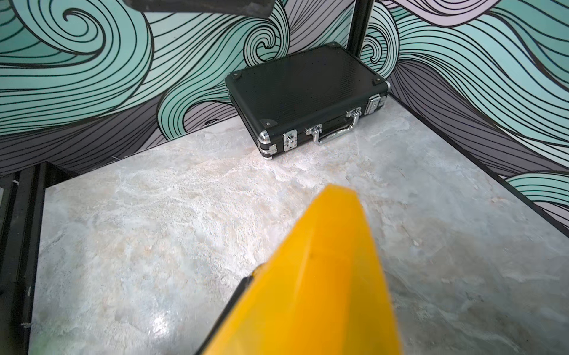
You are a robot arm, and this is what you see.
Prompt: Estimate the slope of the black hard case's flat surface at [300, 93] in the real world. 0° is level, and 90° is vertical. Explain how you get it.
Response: Normal (right, down, forward): (0.03, -0.53, -0.85)
Up: (0.00, -0.55, -0.83)
Result: 2°.

